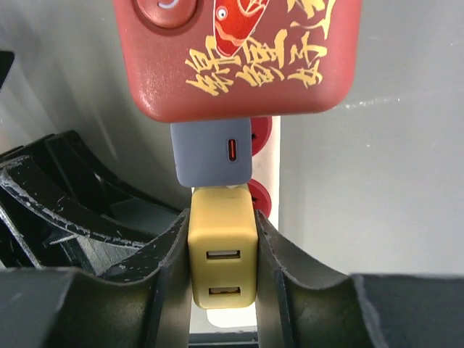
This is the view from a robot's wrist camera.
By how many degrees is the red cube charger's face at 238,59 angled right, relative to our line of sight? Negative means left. -1
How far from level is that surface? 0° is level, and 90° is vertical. 5 degrees.
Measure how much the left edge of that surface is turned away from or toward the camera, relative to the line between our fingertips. 3 degrees away from the camera.
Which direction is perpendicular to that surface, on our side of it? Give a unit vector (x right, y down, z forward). [-0.04, 0.38, -0.93]
